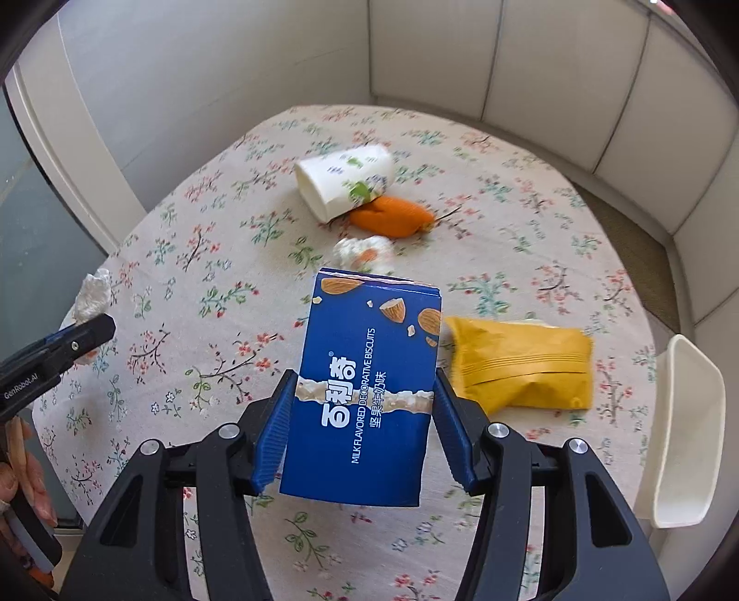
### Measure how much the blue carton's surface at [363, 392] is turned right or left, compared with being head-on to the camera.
3° right

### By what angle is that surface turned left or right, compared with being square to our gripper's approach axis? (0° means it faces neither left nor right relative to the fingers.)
4° right

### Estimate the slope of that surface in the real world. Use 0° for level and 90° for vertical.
12°

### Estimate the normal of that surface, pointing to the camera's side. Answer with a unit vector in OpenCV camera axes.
[0.08, -0.33, -0.94]

